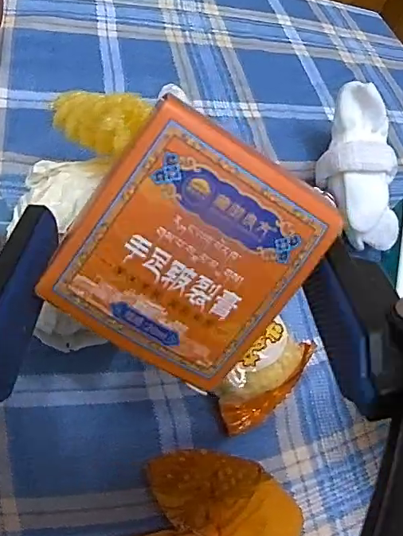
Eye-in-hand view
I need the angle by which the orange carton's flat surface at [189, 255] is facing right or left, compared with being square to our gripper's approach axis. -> 2 deg right.
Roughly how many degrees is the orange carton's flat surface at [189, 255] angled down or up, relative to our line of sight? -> 17 deg down.
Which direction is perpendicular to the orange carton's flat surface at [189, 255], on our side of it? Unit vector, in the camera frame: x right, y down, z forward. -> x=0.09, y=0.32, z=-0.94
